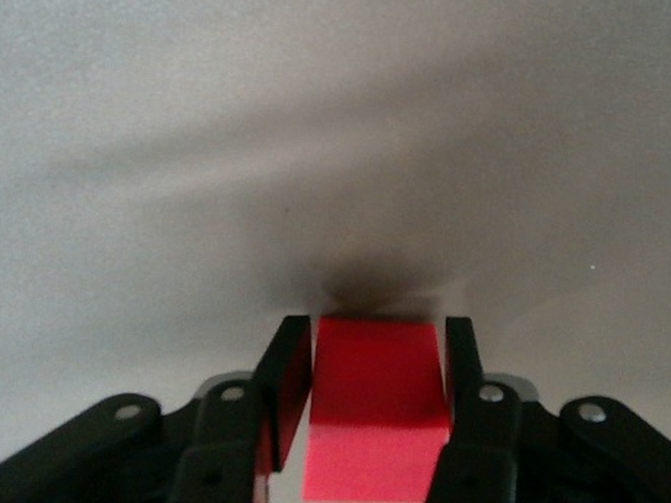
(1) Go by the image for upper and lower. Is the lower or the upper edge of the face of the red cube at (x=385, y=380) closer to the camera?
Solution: lower
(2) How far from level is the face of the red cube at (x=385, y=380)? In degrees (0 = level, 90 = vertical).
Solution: 89°
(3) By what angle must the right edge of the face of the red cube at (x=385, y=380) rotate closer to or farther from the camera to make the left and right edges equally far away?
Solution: turn it closer to the camera by 4°
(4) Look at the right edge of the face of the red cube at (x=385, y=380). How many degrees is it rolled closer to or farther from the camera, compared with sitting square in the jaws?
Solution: farther by 6°
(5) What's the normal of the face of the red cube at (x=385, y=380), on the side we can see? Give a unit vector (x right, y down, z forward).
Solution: x=0.01, y=-0.75, z=-0.66
